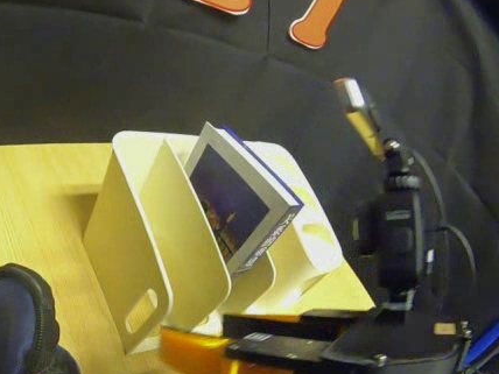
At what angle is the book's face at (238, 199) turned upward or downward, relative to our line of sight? down by 3 deg
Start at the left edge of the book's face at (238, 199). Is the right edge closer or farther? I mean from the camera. closer
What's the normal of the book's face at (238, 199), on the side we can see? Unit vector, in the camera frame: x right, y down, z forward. [-0.64, 0.01, -0.77]
